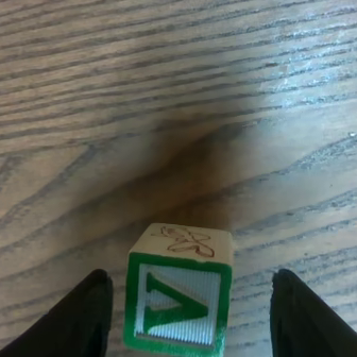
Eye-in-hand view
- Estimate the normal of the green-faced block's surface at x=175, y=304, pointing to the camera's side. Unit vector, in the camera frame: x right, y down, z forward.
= [-0.15, 0.13, -0.98]
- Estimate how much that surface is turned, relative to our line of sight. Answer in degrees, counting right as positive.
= -10
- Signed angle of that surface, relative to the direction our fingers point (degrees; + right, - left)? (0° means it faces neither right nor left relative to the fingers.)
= -8
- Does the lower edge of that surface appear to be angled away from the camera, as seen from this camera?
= yes
